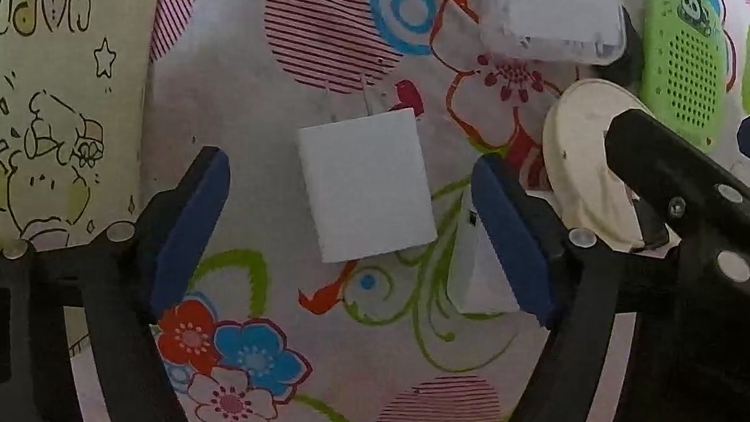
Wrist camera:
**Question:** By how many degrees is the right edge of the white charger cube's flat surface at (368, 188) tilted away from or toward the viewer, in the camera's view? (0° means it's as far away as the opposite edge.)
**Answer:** 3° away.

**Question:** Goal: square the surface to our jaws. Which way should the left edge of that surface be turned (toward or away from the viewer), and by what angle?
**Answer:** Turn it 1° toward the viewer.

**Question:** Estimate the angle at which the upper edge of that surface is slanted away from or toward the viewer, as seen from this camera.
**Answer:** 7° toward.

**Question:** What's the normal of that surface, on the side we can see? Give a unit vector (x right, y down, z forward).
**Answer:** x=0.08, y=0.19, z=-0.98

